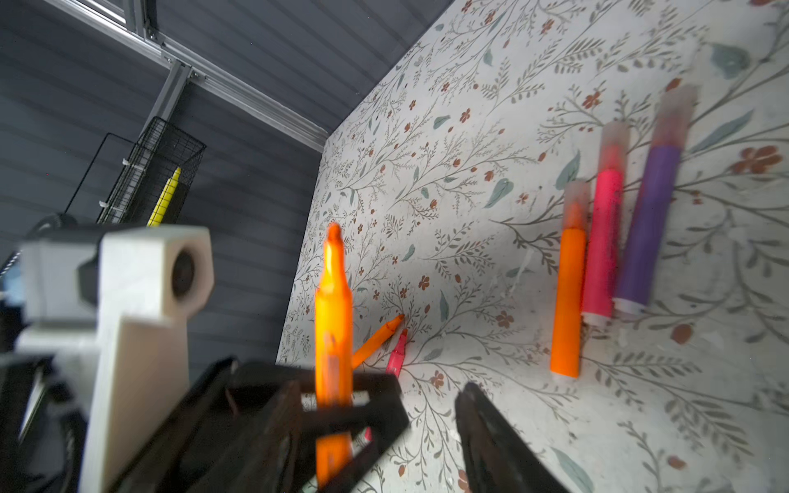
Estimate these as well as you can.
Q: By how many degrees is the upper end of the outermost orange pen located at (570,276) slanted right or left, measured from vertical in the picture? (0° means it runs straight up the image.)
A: Right by 4°.
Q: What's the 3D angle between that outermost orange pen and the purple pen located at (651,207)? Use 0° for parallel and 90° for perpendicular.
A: 9°.
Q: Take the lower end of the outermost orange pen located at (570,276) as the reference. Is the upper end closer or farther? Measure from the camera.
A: Farther.
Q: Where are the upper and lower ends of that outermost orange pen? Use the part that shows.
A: (577,180) and (564,375)
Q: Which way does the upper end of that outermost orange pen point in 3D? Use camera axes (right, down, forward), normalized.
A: (0.21, -0.95, 0.21)
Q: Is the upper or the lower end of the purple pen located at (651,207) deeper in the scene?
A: The upper end.
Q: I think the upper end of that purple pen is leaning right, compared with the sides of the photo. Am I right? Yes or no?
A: Yes.
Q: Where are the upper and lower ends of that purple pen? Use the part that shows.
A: (680,86) and (626,313)
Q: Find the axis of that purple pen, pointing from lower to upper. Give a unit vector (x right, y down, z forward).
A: (0.32, -0.94, 0.10)
